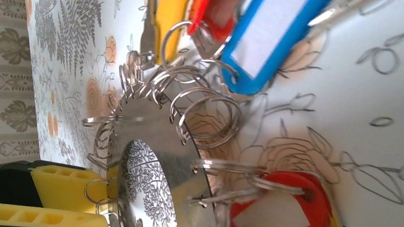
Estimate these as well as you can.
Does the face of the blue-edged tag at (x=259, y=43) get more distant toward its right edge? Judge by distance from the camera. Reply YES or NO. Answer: NO
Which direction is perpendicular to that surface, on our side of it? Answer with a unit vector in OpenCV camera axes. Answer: [-0.75, 0.00, -0.67]
